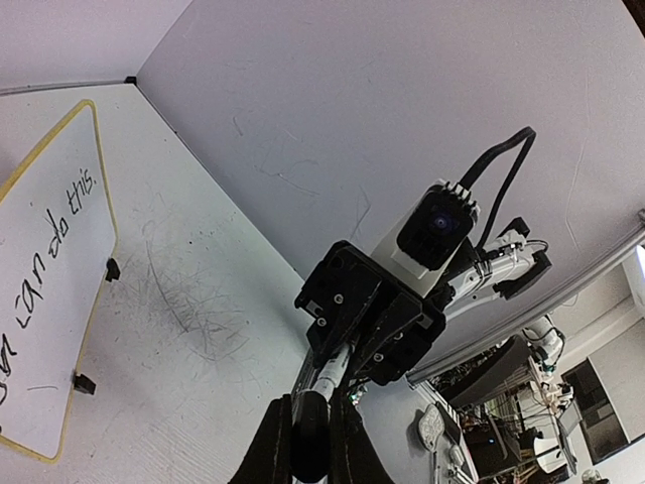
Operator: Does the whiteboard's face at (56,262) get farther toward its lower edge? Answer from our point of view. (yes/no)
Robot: yes
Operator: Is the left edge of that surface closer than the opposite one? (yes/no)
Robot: yes
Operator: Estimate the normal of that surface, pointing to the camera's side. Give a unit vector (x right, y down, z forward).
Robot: x=0.97, y=0.09, z=0.24
